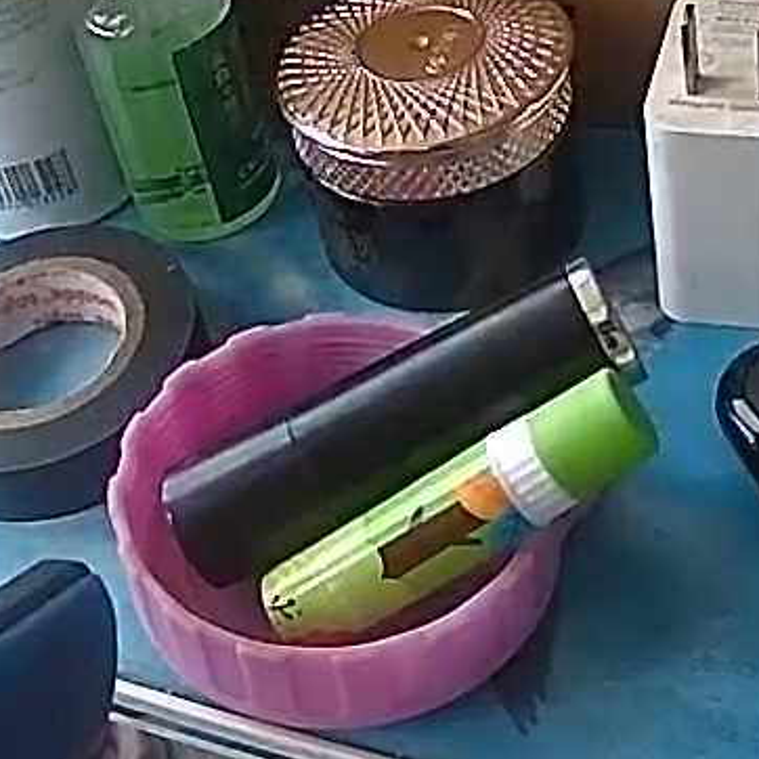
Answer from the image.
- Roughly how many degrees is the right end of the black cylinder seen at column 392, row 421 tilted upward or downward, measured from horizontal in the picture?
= Upward by 30°
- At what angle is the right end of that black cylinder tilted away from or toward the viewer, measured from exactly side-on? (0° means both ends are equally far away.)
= Toward the viewer by 12°
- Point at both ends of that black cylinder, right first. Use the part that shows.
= column 606, row 296 and column 179, row 545
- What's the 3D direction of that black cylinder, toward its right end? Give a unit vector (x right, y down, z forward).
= (0.85, -0.50, -0.20)
